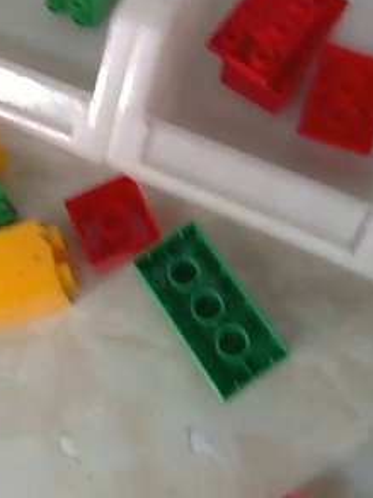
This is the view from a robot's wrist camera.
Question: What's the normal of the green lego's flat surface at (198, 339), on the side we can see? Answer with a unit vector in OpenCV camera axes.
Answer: [0.02, -0.34, -0.94]

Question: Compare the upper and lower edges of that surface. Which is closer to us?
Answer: The lower edge.

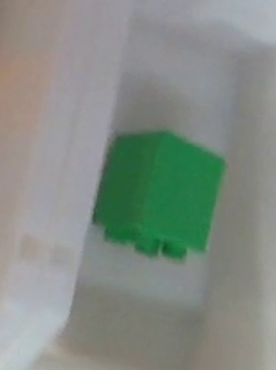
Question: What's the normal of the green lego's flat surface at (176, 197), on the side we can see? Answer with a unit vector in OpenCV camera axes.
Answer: [0.54, -0.03, -0.84]

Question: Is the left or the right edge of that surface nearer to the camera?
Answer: The left edge.

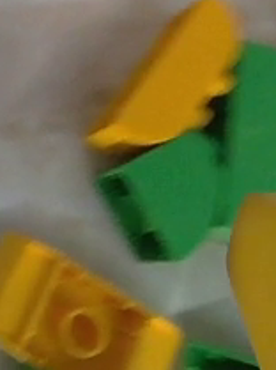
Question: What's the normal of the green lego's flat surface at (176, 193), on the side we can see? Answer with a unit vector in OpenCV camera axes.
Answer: [0.35, -0.10, -0.93]

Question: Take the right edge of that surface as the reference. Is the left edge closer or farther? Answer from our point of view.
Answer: Closer.

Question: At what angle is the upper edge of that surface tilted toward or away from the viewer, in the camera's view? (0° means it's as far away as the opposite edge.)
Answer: Away from the viewer by 6 degrees.

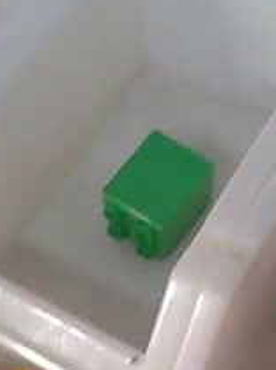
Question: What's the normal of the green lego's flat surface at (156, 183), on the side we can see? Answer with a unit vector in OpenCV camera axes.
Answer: [-0.09, -0.54, -0.84]

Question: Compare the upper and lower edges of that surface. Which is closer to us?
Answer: The lower edge.

